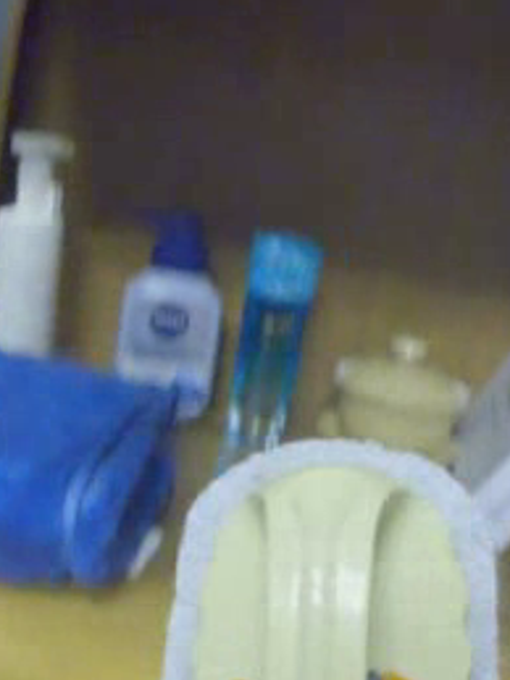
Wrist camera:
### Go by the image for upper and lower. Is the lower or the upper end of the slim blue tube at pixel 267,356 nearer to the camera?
The upper end

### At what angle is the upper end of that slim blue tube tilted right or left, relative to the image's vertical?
Right by 12°

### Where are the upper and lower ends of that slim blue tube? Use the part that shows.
295,233 and 241,480

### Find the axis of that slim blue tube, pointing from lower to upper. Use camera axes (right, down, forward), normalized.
(0.17, -0.91, -0.37)

